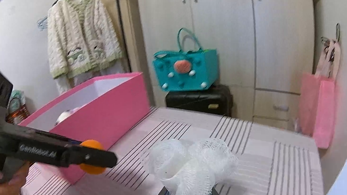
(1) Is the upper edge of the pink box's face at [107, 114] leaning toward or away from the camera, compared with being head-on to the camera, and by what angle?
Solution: Toward the camera by 5°
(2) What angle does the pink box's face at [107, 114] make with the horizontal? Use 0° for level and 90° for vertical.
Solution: 90°
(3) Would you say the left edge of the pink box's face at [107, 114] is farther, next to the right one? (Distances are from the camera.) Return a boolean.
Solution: False
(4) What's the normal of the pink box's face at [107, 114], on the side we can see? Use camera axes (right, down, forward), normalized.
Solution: (0.89, 0.06, -0.45)
